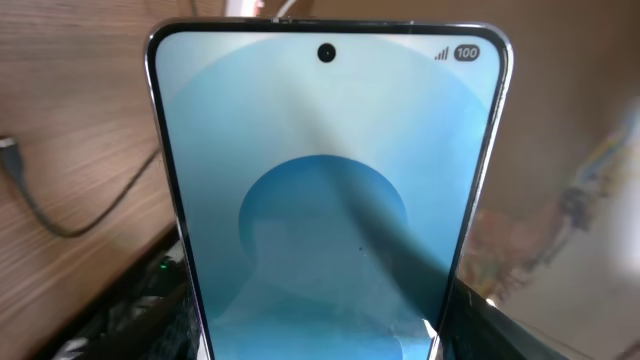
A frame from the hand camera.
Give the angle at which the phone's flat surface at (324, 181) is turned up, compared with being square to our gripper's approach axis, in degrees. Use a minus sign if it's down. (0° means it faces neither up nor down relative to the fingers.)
2
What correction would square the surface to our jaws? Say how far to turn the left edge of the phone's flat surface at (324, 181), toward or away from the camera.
0 degrees.
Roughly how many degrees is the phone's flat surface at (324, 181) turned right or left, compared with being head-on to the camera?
Right by 1 degree.
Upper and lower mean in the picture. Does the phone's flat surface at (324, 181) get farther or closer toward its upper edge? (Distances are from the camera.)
Closer.
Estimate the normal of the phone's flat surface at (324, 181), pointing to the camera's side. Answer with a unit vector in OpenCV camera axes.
(0.00, 0.40, -0.92)
